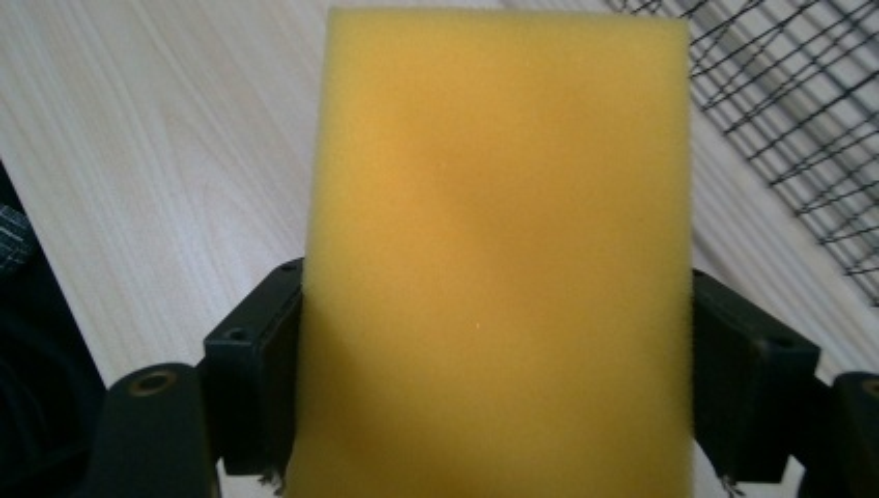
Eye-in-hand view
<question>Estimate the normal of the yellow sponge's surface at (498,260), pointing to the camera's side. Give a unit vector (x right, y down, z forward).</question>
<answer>x=-0.01, y=-0.04, z=-1.00</answer>
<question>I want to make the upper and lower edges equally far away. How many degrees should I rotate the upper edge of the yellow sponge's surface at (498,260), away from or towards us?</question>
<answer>Turn it 1 deg towards us</answer>
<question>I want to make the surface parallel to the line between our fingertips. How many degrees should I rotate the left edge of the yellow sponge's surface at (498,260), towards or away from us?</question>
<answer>Turn it 1 deg towards us</answer>
